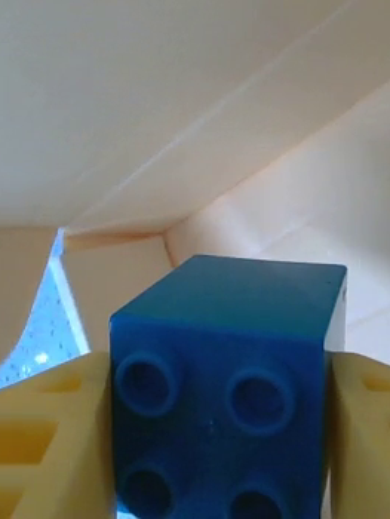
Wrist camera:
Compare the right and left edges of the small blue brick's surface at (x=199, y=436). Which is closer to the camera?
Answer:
the right edge
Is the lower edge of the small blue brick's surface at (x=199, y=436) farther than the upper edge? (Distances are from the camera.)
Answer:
yes
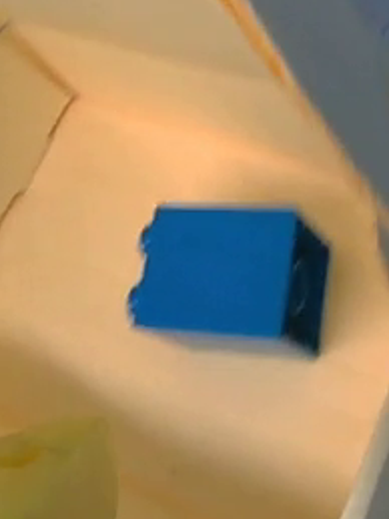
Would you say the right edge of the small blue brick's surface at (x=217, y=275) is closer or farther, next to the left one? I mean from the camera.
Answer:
closer
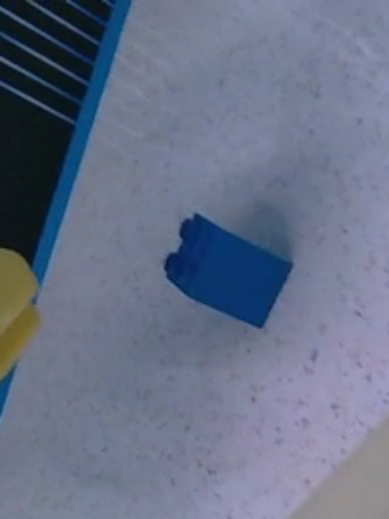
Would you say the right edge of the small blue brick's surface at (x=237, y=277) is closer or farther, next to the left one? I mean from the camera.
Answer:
farther
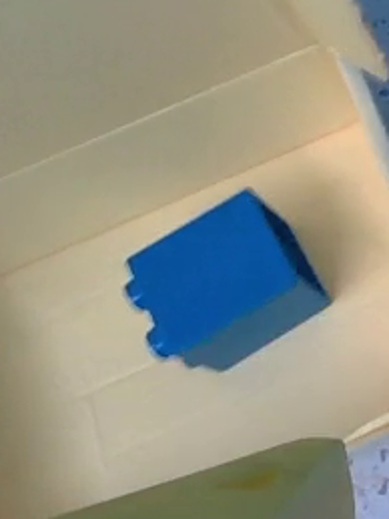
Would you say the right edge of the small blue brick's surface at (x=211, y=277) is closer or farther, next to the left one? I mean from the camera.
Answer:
closer
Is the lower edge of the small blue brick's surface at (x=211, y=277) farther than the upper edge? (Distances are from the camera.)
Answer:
no
